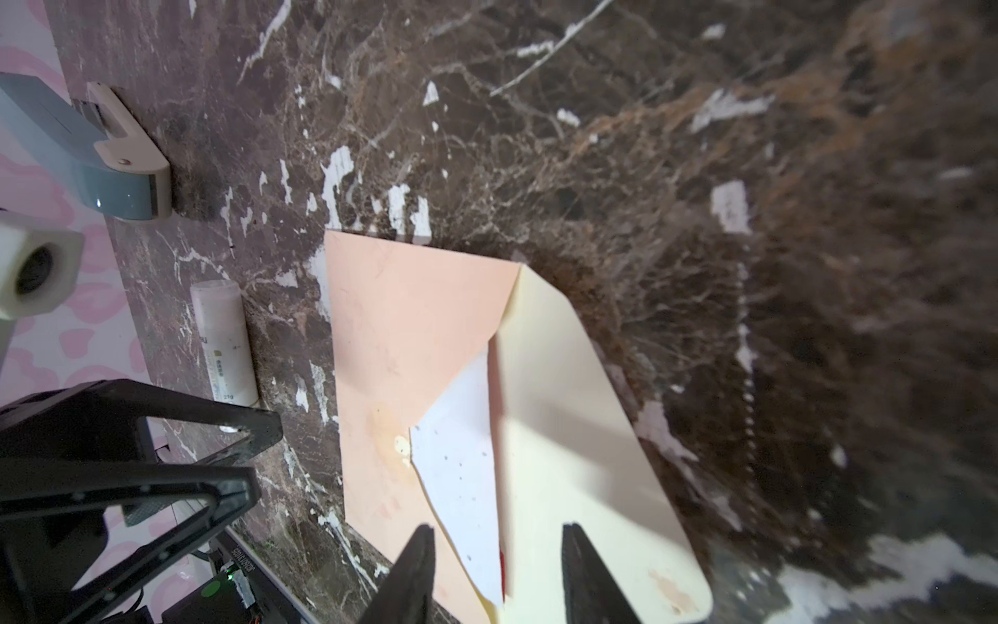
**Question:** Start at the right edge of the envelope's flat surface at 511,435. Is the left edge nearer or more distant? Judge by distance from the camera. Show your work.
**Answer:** Normal (right, down, forward): (-0.54, 0.22, -0.81)
Result: More distant.

